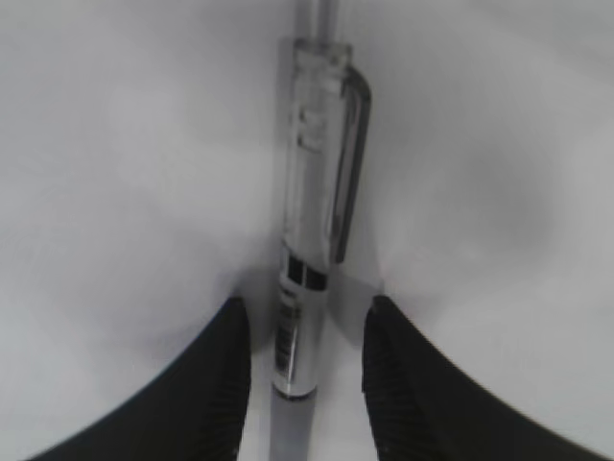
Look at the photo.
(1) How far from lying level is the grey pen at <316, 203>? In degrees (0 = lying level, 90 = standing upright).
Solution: 5 deg
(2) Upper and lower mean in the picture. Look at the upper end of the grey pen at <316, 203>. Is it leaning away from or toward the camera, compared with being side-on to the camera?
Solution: toward
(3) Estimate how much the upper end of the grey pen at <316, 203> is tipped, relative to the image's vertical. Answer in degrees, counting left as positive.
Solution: -7
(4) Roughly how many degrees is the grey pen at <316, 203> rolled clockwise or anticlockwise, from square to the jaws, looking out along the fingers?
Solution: 6 deg clockwise
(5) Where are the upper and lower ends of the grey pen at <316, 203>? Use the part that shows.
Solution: <340, 1> and <293, 401>
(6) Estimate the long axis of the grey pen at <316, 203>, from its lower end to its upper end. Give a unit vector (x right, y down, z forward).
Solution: x=0.10, y=-0.91, z=-0.39
